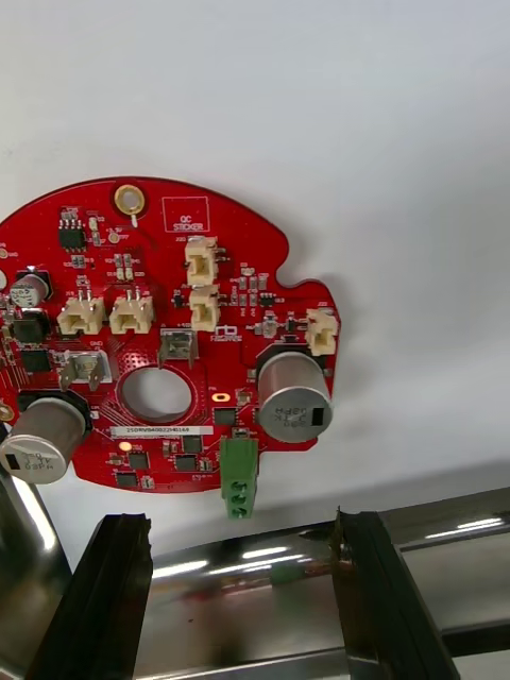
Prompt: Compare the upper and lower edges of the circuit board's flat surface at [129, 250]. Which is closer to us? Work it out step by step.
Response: Normal (right, down, forward): (0.04, 0.49, -0.87)
Result: The upper edge.

